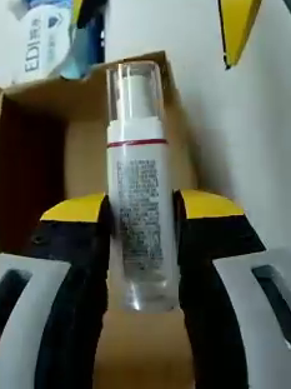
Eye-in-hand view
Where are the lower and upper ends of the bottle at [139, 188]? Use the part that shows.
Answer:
[144, 312] and [134, 62]
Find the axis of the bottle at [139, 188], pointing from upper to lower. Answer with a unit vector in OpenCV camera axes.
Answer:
[0.04, 0.99, -0.09]
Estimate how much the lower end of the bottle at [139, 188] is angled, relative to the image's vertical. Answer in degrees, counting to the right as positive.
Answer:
2
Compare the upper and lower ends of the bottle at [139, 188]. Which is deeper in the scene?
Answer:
the upper end
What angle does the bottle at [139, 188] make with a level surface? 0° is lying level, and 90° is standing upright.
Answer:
1 degree
